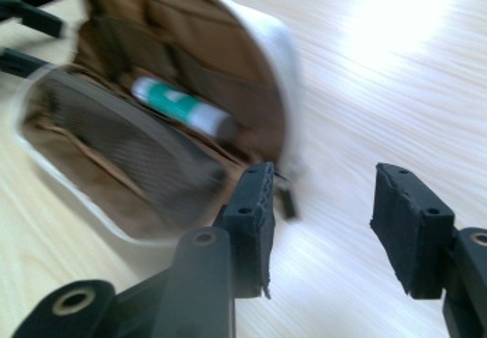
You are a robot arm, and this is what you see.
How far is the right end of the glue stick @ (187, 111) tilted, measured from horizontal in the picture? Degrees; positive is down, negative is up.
27
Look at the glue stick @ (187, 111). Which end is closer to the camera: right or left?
The right end.
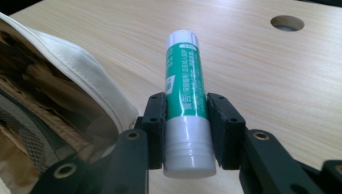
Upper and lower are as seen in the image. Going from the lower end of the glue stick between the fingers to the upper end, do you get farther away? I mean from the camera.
Yes.
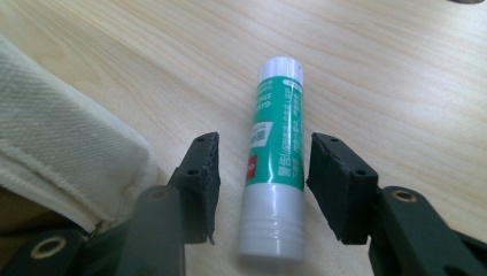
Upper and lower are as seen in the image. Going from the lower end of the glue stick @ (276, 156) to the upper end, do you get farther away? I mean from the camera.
Yes.
